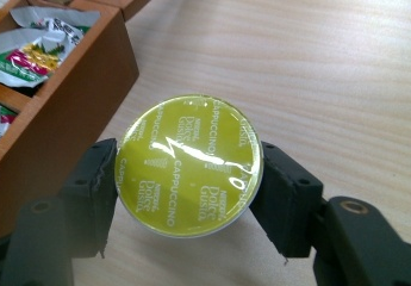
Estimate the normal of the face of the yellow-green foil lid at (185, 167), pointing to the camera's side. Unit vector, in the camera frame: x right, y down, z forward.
(-0.01, -0.31, -0.95)
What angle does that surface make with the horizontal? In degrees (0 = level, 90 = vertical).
7°.
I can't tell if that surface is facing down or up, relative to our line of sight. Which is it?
Up.
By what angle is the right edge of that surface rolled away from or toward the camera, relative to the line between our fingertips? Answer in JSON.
{"direction": "toward", "degrees": 11}
